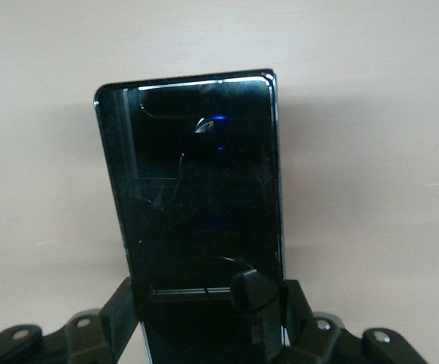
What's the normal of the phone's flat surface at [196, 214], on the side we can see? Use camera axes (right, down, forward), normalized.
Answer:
(-0.07, 0.28, -0.96)
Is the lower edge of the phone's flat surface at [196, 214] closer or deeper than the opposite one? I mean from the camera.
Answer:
Deeper.
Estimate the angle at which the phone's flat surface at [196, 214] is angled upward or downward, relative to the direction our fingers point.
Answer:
Downward by 10 degrees.
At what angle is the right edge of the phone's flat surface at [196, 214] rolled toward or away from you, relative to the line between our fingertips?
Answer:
Toward me by 2 degrees.
